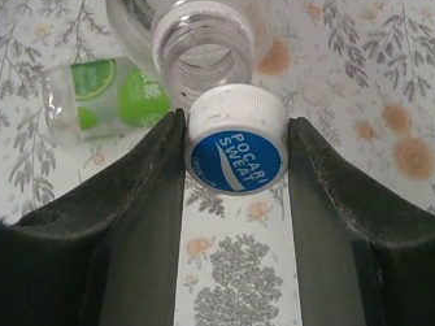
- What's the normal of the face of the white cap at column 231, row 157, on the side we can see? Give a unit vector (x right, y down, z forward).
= [-0.08, 0.71, -0.70]
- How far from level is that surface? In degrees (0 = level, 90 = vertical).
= 63°
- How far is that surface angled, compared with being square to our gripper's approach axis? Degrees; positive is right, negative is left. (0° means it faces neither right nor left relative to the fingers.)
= -2
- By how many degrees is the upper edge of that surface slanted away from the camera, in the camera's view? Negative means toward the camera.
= -44
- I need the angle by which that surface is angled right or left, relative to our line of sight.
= Left by 5°
